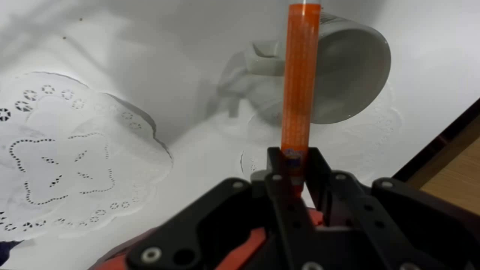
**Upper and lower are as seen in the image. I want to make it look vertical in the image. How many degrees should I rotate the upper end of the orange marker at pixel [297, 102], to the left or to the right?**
Turn it 3° left

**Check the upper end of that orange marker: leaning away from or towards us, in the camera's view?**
Towards

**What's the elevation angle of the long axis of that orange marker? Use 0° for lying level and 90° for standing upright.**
21°

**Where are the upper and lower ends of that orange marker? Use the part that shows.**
[302, 0] and [293, 195]

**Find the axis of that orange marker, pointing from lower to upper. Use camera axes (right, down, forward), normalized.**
(-0.02, -0.95, -0.30)

